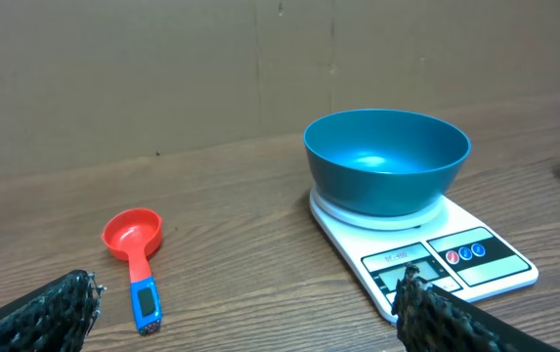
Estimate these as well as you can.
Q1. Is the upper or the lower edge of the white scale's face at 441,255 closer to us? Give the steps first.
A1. Normal (right, down, forward): x=0.00, y=-0.80, z=-0.60
Result: the lower edge

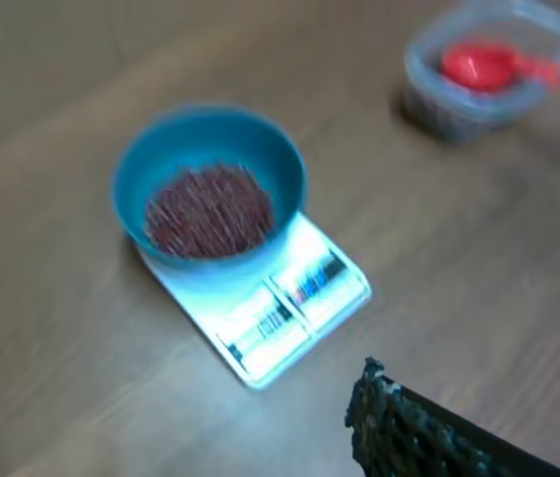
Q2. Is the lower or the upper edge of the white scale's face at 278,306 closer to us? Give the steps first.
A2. Normal (right, down, forward): x=0.18, y=-0.42, z=-0.89
Result: the lower edge

